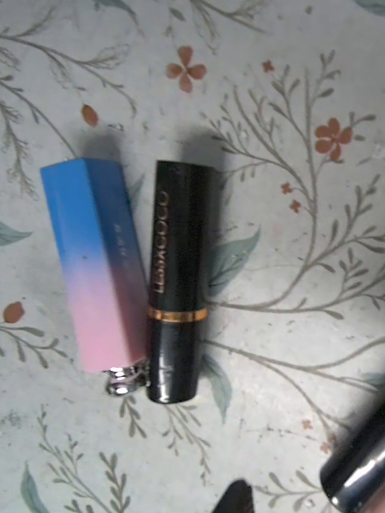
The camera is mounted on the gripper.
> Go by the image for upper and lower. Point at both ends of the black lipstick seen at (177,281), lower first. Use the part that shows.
(171,403) and (183,162)
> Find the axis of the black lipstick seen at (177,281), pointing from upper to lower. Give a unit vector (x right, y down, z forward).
x=-0.06, y=0.99, z=0.15
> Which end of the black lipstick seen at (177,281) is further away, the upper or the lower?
Lower.
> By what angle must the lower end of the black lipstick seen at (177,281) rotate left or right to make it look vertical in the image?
Turn it 3 degrees right.
